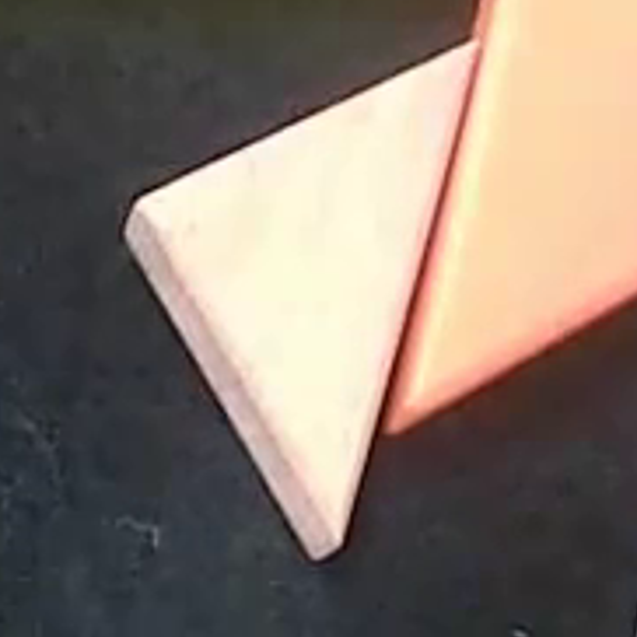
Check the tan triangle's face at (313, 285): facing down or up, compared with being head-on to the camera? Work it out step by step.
Normal (right, down, forward): [0.26, -0.31, -0.91]
Result: Up.
